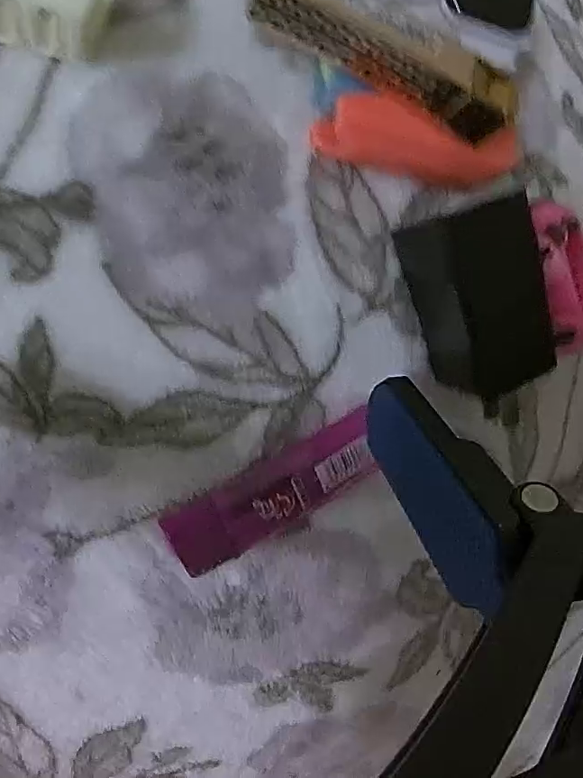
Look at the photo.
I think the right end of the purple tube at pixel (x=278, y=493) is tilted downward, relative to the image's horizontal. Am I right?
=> No
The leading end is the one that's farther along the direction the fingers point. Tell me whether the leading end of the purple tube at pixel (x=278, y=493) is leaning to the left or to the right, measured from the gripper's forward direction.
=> Right
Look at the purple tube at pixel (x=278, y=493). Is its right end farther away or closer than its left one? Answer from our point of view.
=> Farther away
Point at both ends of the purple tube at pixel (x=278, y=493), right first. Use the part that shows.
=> (x=378, y=426) and (x=172, y=553)
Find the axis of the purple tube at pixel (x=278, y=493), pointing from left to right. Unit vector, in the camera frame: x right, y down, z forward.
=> x=0.82, y=-0.50, z=0.28
